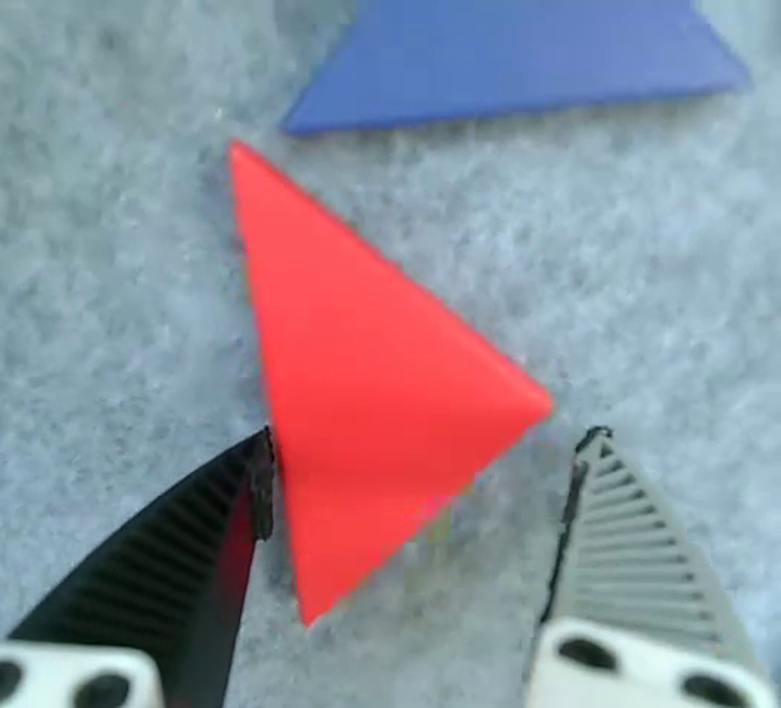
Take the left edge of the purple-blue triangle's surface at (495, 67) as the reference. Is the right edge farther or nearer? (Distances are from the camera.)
Farther.

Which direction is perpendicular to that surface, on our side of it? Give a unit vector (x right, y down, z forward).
(0.09, 0.46, -0.88)

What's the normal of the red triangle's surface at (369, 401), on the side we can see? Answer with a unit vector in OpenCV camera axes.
(0.00, 0.37, -0.93)

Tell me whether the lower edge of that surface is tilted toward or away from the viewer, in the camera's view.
Away.

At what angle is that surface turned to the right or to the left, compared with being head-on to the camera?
Left by 2 degrees.

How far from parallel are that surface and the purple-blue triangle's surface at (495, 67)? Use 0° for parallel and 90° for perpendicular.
8 degrees.

